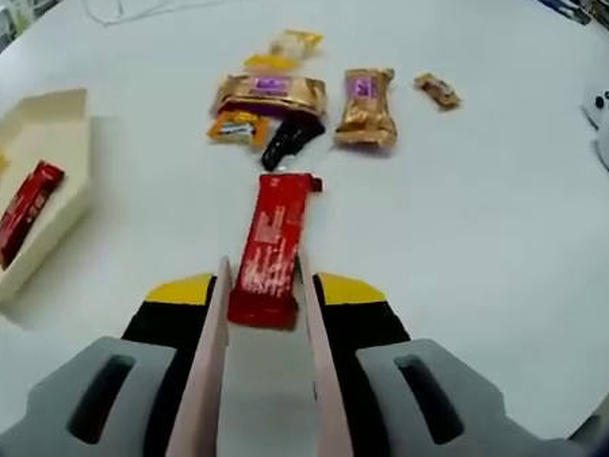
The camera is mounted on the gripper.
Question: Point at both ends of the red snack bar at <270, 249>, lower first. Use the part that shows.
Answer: <256, 327> and <283, 170>

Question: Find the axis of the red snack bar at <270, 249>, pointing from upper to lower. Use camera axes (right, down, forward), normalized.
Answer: x=-0.11, y=0.93, z=-0.35

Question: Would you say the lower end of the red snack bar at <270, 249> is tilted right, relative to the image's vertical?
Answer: no

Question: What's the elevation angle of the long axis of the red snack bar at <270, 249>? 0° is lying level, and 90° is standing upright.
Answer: 4°

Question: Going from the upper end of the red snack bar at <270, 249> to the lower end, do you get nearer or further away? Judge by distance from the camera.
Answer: nearer

